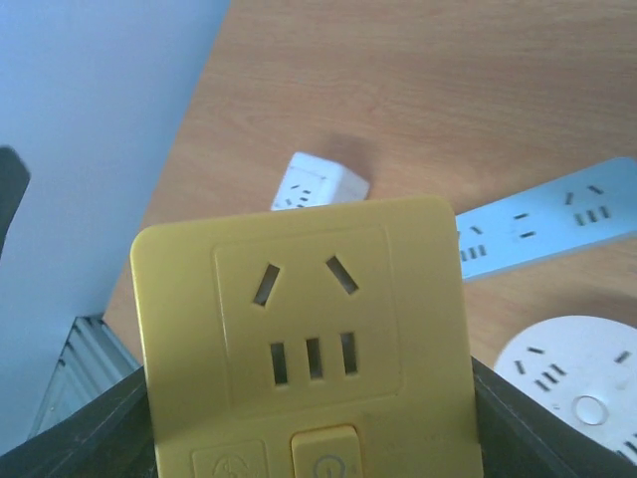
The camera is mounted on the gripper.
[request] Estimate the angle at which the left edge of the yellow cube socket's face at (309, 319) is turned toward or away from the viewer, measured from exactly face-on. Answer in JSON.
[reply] {"direction": "toward", "degrees": 4}
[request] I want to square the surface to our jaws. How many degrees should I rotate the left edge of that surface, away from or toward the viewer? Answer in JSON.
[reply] {"turn": "away", "degrees": 6}
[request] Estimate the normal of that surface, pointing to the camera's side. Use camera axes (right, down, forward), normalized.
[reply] x=0.09, y=-0.03, z=-1.00
